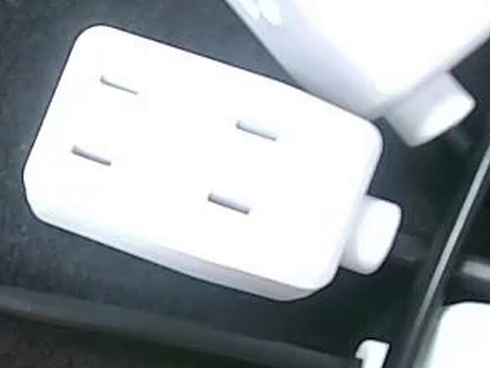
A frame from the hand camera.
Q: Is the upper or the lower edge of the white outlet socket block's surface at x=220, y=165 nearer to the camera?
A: The lower edge.
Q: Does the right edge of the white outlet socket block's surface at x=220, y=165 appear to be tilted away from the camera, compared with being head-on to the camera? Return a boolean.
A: True
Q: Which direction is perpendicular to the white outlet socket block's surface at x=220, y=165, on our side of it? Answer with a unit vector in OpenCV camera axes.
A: (0.24, -0.21, -0.95)
